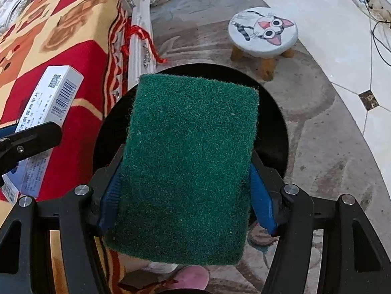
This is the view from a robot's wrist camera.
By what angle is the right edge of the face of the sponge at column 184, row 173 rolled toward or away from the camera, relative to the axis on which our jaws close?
away by 1°
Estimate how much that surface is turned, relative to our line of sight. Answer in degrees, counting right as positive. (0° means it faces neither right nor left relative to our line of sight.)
2
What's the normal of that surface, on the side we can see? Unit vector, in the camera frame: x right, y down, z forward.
[0.08, -0.13, -0.99]
